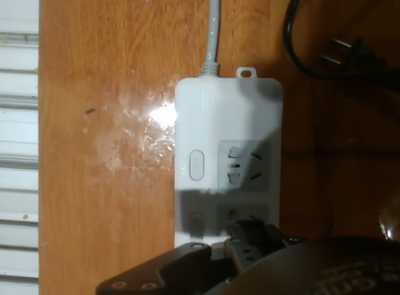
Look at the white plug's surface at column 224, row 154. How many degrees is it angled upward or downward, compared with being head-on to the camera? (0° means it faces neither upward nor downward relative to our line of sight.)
down by 8°
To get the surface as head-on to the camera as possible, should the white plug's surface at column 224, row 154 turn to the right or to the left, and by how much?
turn it left by 3°
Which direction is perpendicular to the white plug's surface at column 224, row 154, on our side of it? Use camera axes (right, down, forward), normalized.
x=-0.01, y=0.11, z=-0.99
